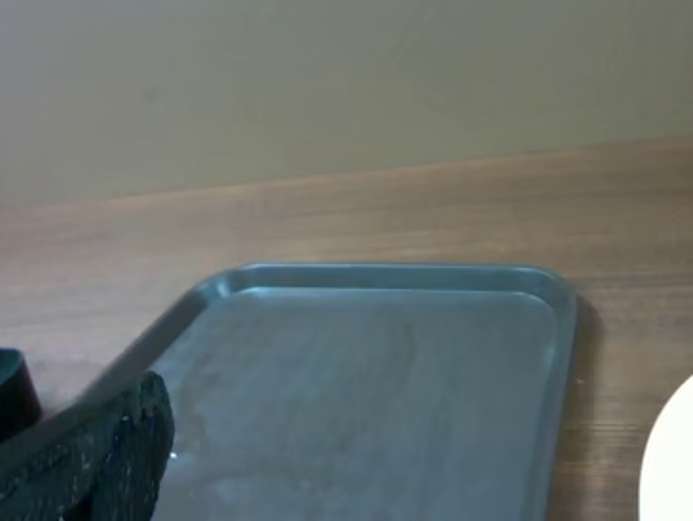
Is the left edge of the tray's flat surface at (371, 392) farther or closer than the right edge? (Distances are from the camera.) farther
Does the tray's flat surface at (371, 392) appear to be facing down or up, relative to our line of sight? up
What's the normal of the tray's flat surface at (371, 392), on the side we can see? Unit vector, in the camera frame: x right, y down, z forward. [-0.27, -0.82, -0.50]
